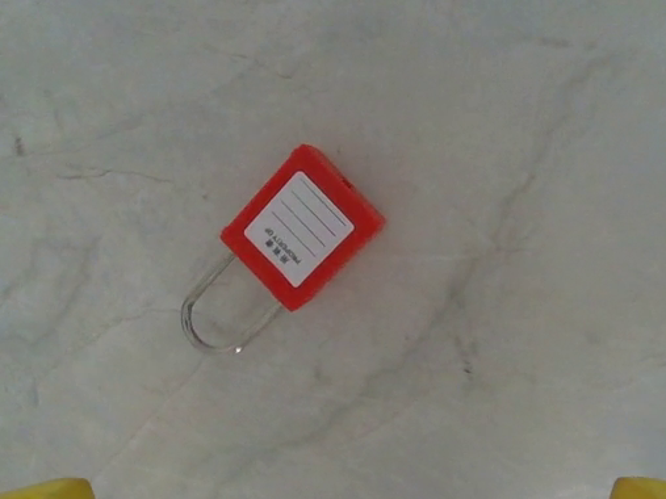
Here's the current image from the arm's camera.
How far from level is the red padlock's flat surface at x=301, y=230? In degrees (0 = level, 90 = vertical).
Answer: 1 degree
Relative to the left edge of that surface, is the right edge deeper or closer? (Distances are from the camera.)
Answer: closer
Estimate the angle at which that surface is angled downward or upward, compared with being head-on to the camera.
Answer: 4 degrees down
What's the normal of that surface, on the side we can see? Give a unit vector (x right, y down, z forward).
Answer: [-0.21, 0.10, -0.97]
